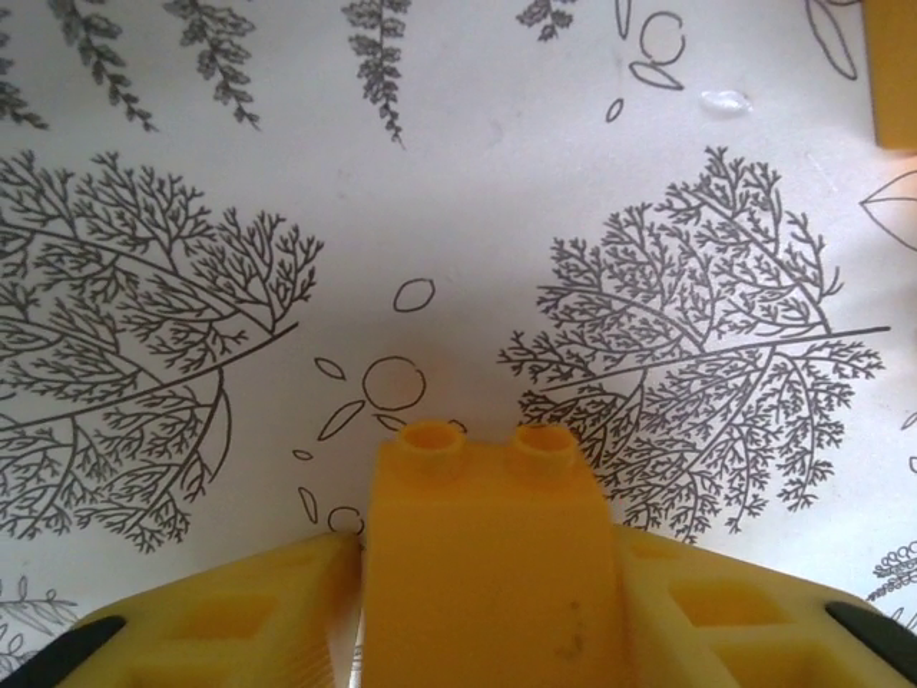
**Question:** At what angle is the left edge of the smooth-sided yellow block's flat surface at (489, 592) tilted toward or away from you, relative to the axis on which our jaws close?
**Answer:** 5 degrees toward

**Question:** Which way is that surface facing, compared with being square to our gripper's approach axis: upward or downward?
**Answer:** Up

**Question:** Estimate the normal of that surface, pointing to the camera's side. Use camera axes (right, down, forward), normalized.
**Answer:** [0.06, -0.08, -0.99]

